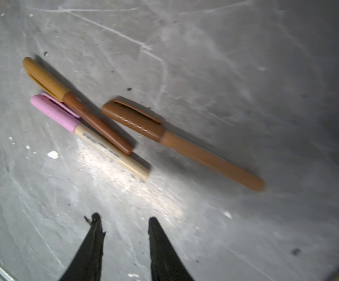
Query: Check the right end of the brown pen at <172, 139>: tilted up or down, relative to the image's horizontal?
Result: Down
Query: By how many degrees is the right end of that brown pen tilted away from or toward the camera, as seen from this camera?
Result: 6° away
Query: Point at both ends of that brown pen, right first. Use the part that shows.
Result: <262, 189> and <104, 102>
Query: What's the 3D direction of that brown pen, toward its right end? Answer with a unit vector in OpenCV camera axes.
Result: (0.88, 0.47, 0.07)
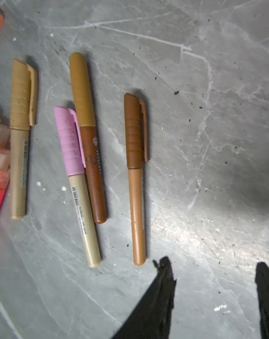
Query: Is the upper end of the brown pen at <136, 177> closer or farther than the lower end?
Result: Closer
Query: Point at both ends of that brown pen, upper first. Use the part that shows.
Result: <135, 93> and <138, 265>
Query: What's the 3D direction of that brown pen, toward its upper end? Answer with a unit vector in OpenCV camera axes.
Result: (-0.02, -1.00, -0.09)
